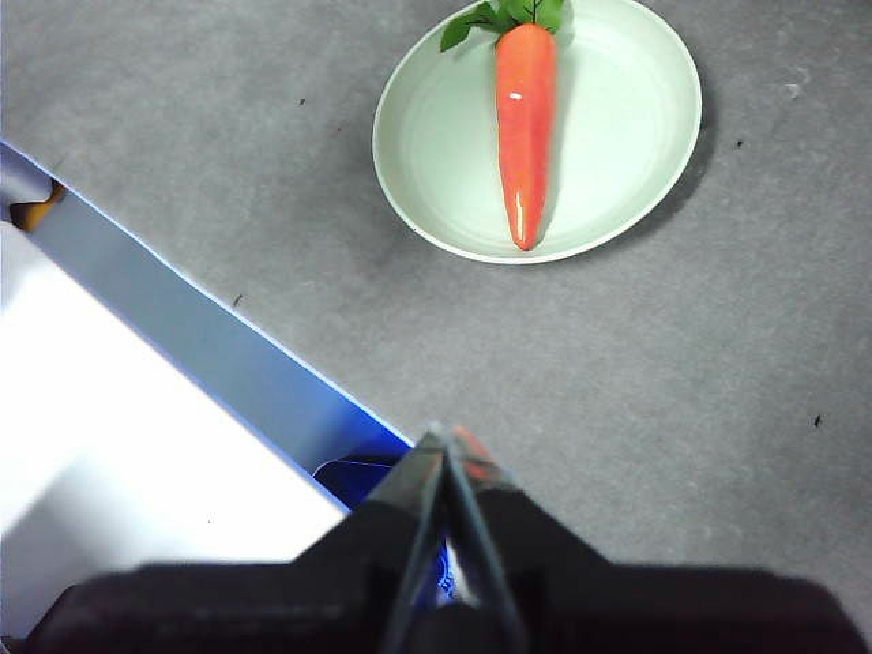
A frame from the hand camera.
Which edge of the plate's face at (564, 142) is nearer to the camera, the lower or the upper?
Lower.
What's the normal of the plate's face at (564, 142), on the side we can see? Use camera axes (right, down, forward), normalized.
[-0.27, -0.35, -0.90]
